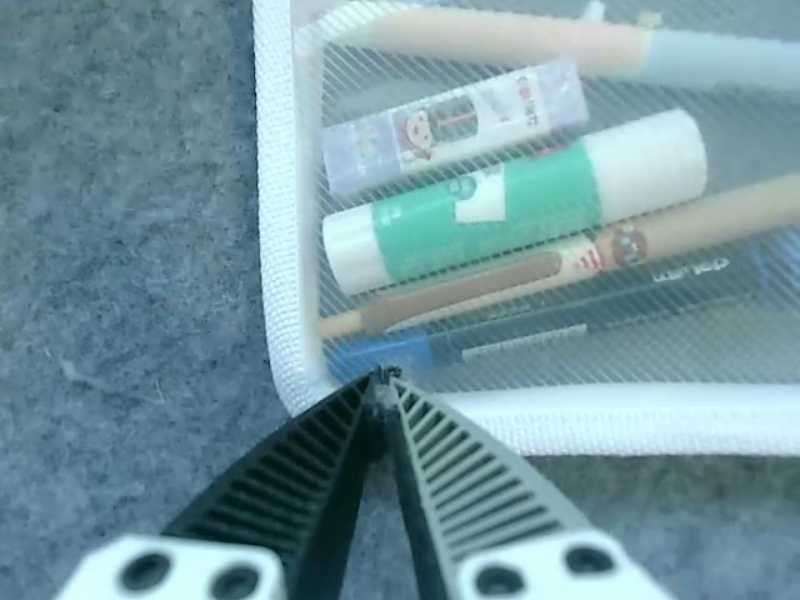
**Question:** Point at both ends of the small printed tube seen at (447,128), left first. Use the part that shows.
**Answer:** (322,168) and (582,86)

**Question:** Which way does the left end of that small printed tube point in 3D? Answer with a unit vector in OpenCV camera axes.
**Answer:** [-0.95, 0.25, 0.17]

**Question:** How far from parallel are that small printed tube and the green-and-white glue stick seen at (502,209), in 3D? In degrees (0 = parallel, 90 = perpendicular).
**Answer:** 2 degrees

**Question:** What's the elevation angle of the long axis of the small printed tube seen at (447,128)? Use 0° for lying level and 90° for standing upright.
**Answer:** 0 degrees

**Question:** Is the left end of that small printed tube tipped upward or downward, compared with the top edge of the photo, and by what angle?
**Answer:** down by 18 degrees

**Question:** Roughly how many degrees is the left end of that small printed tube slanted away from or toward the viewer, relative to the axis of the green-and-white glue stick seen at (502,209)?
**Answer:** away by 1 degree

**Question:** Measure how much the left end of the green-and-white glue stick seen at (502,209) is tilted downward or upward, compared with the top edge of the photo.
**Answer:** down by 17 degrees

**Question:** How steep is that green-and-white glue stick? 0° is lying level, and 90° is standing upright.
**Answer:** 1 degree

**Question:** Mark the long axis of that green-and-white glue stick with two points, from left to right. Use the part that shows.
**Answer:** (329,261) and (704,148)

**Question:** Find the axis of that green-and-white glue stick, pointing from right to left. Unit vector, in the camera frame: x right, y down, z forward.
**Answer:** [-0.95, 0.27, 0.15]

